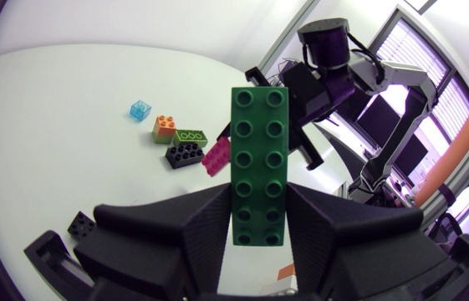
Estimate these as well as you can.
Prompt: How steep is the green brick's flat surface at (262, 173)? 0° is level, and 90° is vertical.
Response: 65 degrees

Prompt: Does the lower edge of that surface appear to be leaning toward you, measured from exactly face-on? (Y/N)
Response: N

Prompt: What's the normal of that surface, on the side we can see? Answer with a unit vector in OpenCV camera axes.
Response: x=-0.13, y=0.07, z=-0.99

